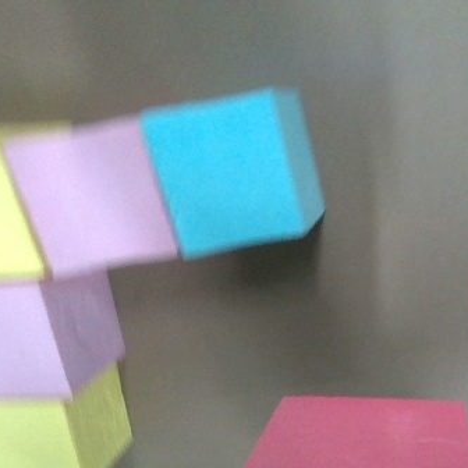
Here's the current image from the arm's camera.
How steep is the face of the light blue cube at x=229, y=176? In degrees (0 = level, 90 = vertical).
1°.
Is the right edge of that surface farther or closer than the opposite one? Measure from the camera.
Closer.
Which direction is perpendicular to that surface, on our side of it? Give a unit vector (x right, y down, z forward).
[-0.30, 0.20, -0.93]
